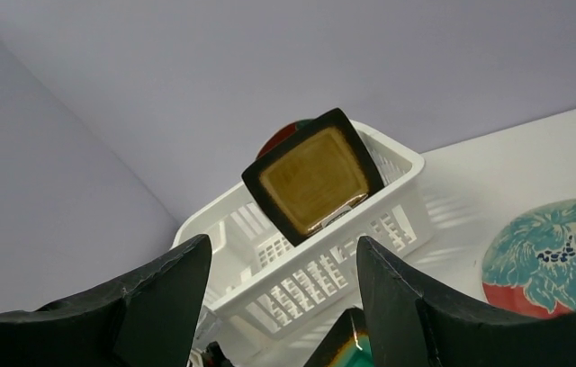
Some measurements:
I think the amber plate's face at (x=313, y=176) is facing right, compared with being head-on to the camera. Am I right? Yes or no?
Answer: Yes.
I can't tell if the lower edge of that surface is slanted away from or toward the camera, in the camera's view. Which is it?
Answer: Away.
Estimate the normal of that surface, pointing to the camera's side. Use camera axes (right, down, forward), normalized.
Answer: x=0.20, y=0.39, z=-0.90
